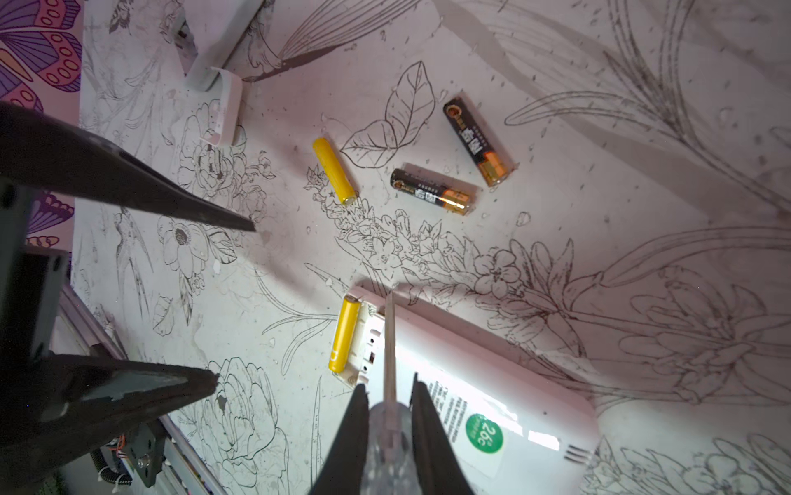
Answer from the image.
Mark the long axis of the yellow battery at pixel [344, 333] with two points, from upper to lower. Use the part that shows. [352, 296] and [335, 372]
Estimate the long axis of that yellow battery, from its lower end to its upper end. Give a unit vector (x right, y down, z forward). (0.25, -0.96, -0.15)
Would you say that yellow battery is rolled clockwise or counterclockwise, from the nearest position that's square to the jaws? Clockwise
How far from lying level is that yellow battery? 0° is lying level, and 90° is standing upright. 2°
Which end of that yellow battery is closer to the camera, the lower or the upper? The upper end
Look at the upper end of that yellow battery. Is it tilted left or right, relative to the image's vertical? Right
